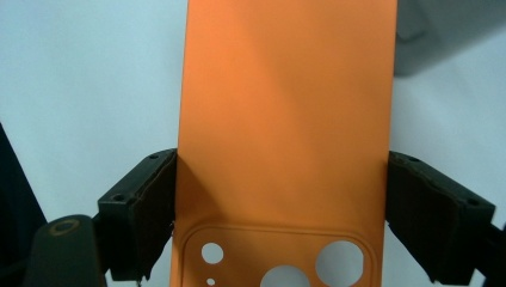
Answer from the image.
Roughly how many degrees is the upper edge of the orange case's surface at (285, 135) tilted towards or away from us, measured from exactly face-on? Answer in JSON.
{"direction": "away", "degrees": 3}
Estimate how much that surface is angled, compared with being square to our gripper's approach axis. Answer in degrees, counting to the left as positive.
1
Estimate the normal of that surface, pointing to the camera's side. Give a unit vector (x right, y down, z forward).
[0.00, -0.02, -1.00]
